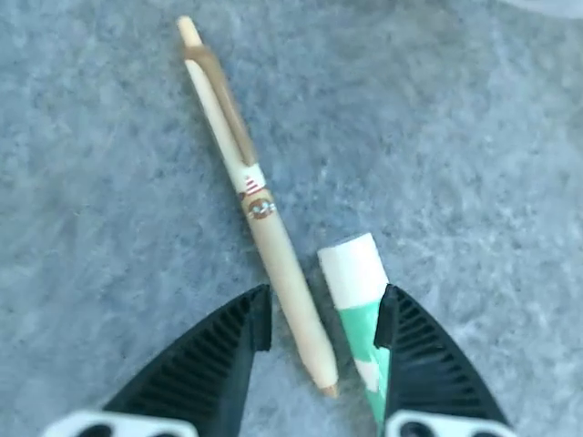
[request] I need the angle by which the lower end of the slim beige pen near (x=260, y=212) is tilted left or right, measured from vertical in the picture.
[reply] 21 degrees right.
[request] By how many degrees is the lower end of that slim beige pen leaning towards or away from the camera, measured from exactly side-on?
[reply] 0 degrees.
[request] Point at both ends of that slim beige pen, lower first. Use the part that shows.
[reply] (x=332, y=397) and (x=183, y=16)
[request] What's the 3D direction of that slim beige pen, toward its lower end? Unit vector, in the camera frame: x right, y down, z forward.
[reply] x=0.36, y=0.93, z=0.03
